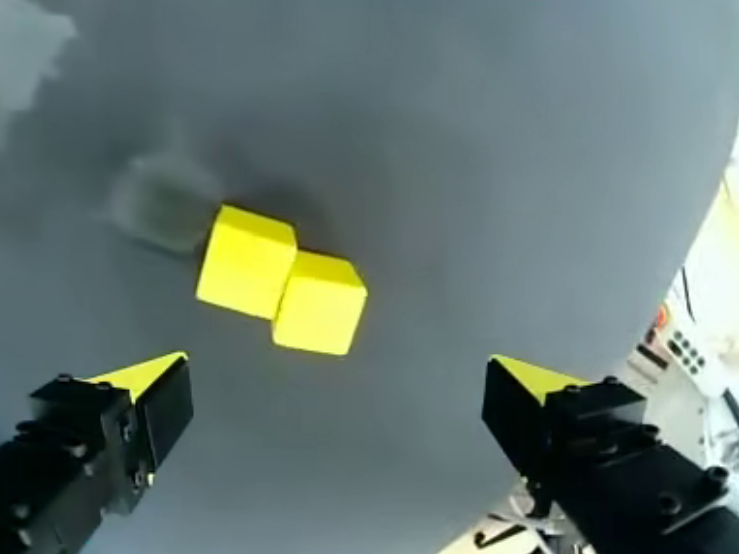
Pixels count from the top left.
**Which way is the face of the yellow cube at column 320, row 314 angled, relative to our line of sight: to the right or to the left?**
Right.

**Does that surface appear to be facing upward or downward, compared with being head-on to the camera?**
Down.

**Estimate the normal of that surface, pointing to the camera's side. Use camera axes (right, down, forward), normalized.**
[0.27, 0.38, -0.89]

